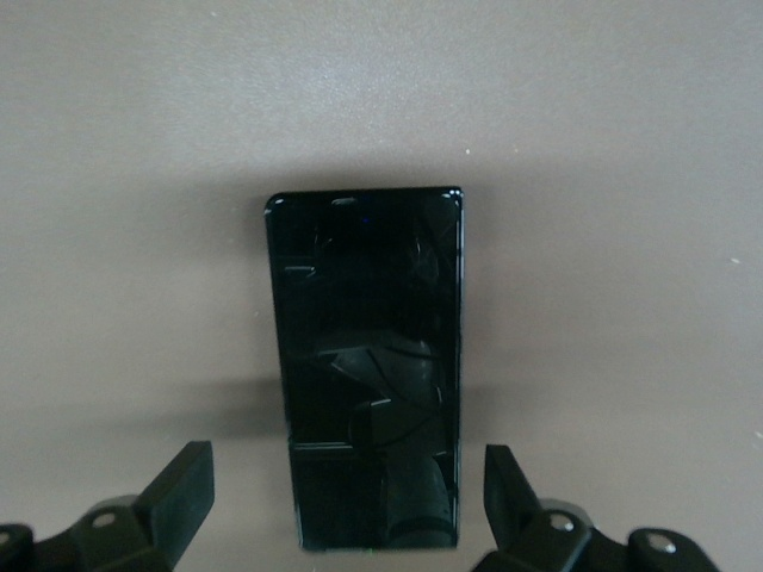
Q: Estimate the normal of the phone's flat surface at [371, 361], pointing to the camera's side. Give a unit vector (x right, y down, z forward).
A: x=0.02, y=0.27, z=-0.96
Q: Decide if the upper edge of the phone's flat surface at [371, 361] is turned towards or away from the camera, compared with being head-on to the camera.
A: Towards.
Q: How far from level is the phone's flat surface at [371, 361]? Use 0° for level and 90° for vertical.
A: 0°.
